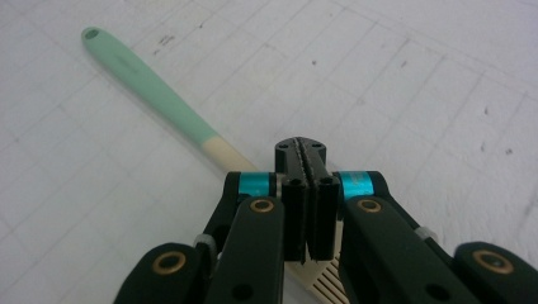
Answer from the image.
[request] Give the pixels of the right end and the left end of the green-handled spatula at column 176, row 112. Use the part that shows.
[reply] column 249, row 177 and column 84, row 29
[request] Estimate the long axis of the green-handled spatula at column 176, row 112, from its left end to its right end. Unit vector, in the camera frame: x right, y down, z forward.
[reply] x=0.73, y=0.61, z=-0.31
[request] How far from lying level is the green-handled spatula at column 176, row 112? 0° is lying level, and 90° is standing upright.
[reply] 0 degrees
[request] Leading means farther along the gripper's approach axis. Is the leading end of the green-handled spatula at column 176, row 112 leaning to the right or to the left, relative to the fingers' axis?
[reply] Left
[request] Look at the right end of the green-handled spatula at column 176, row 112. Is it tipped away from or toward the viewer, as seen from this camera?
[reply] Toward
